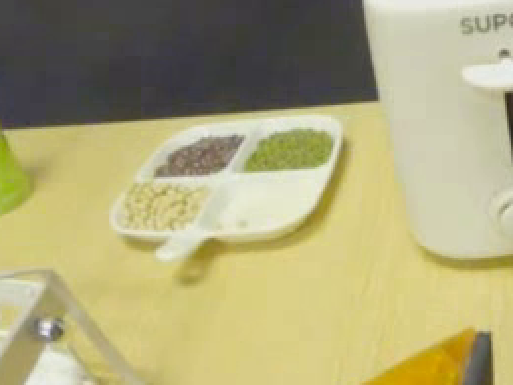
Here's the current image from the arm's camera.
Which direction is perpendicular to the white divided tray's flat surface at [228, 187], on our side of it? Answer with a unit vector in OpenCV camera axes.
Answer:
[-0.26, -0.83, -0.49]
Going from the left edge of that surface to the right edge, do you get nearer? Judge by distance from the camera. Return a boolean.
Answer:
true
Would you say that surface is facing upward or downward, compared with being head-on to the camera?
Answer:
up
